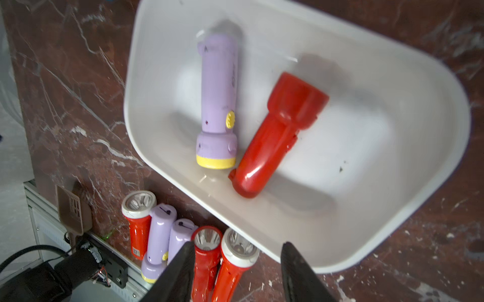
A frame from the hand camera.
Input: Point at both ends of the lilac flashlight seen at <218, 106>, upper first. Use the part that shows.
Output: <221, 33> and <215, 168>
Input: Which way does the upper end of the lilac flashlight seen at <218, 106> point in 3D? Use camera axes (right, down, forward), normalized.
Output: x=0.08, y=-0.98, z=-0.17
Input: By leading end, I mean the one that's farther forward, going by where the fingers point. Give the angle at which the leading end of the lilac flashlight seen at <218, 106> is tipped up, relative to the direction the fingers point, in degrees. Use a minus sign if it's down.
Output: 74
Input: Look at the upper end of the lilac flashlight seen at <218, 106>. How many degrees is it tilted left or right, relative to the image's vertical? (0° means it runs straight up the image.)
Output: 3 deg right
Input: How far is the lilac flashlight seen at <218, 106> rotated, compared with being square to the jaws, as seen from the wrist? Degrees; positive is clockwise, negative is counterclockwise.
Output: 4
